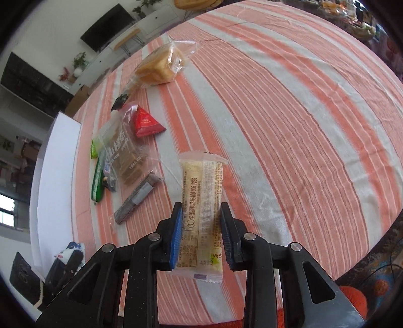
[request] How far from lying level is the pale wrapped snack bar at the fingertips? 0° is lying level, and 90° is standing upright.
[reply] 1°.
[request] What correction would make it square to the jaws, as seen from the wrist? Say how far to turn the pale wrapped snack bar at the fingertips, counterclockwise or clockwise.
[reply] Turn it 1° counterclockwise.
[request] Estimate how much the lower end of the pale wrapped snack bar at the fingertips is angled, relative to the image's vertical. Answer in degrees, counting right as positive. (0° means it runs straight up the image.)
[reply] -1
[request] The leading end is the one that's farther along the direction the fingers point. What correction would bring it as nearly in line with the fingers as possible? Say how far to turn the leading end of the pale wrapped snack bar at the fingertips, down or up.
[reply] Turn it 56° down.
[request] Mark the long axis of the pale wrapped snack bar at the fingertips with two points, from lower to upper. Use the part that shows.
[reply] x=199, y=282 and x=202, y=152
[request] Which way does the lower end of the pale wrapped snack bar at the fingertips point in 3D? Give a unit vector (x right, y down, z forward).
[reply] (-0.02, 0.94, -0.35)
